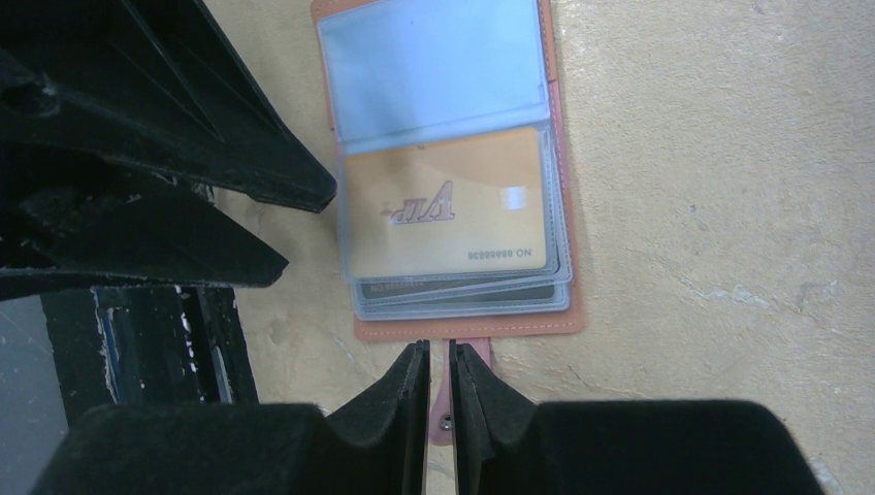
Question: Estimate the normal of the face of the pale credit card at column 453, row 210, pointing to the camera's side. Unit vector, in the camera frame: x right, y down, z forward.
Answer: [-0.35, 0.02, -0.94]

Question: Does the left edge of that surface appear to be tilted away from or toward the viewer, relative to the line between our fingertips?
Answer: Away

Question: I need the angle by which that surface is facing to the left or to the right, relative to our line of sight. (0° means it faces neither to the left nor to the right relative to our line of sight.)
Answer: Left by 19°

